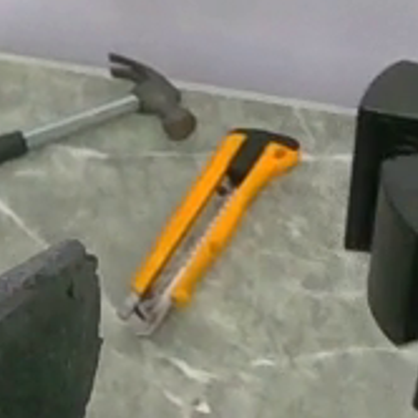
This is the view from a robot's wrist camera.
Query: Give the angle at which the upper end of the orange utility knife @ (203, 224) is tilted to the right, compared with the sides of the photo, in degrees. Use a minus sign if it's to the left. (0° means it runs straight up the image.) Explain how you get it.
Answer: Ends: upper (272, 123); lower (133, 328)
Result: 34
